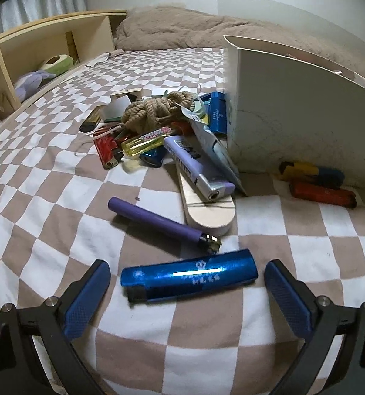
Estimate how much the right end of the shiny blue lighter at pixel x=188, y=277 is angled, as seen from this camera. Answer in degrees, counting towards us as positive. -6
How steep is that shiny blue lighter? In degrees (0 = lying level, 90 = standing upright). 2°
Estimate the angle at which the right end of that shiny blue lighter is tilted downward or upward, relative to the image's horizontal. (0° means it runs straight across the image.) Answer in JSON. {"direction": "up", "degrees": 11}
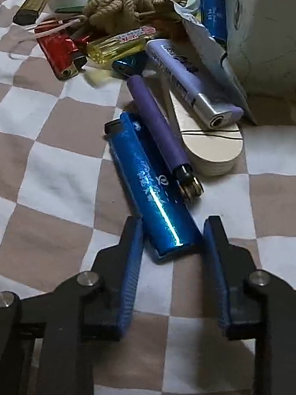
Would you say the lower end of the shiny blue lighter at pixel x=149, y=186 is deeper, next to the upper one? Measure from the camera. no
